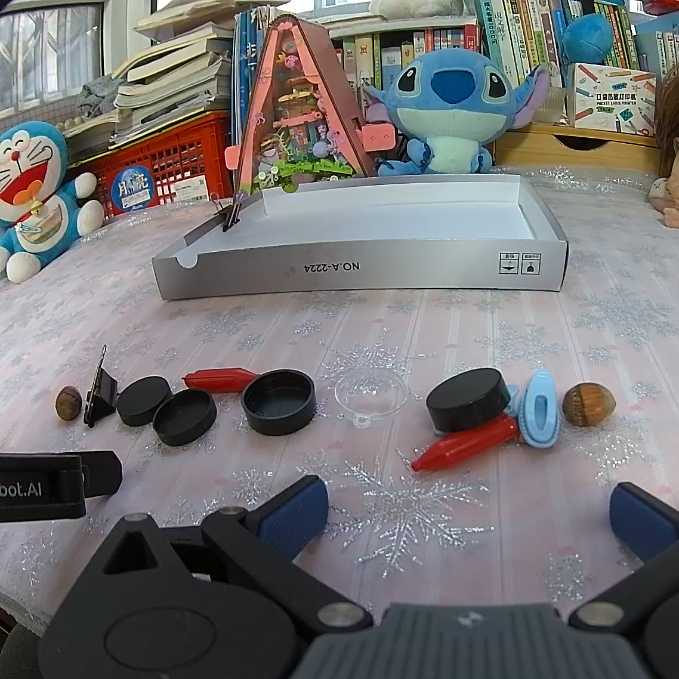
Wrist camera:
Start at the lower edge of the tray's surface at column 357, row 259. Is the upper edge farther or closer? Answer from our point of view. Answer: Closer
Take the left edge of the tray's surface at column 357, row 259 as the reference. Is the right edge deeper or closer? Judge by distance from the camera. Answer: Closer
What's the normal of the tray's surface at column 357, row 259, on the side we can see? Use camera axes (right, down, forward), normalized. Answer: (-0.22, 0.51, -0.83)
